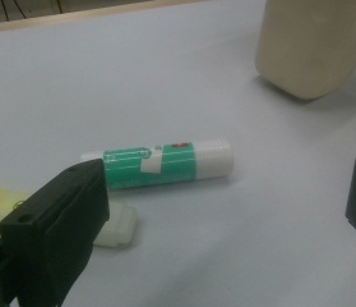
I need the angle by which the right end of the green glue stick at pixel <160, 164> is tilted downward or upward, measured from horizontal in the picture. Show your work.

Ends: right <232, 157>; left <82, 172>
Result: Up by 6°

